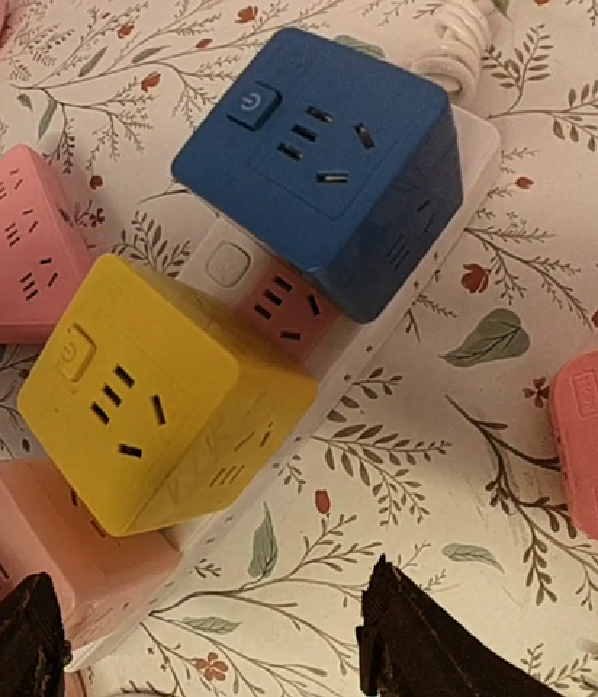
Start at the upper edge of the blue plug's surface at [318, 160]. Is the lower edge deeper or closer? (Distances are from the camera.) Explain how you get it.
Normal (right, down, forward): (-0.31, -0.15, -0.94)
Result: Closer

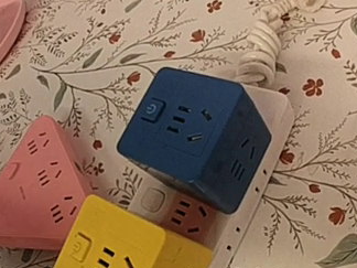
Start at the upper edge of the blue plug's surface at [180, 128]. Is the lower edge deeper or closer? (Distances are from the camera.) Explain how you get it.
Normal (right, down, forward): (-0.44, -0.41, -0.80)
Result: Closer

